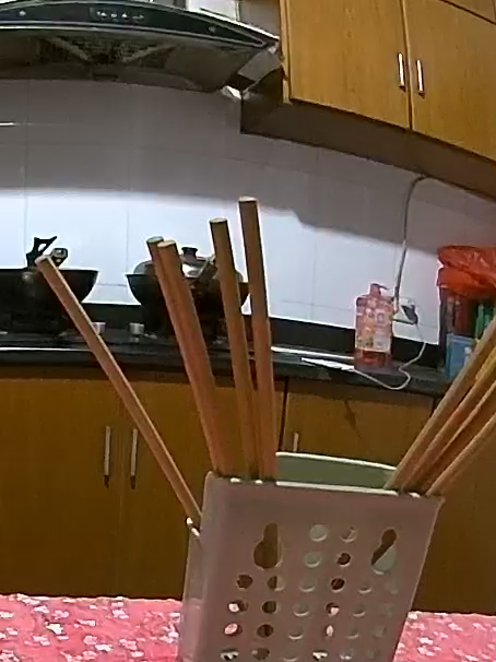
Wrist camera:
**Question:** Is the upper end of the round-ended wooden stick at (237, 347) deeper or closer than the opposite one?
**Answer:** Closer

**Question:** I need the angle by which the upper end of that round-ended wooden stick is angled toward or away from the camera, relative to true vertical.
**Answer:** 21 degrees toward

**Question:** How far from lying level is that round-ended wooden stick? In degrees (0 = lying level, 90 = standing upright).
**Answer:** 67 degrees

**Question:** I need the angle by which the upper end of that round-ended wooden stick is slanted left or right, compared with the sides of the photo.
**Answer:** 7 degrees left

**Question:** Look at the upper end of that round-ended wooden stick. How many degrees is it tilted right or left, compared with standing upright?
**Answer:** 11 degrees left

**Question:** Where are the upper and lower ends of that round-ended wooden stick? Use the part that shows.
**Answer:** (217, 217) and (251, 478)

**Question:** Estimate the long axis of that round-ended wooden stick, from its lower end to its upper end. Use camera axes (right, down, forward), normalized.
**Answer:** [-0.09, -0.93, -0.35]

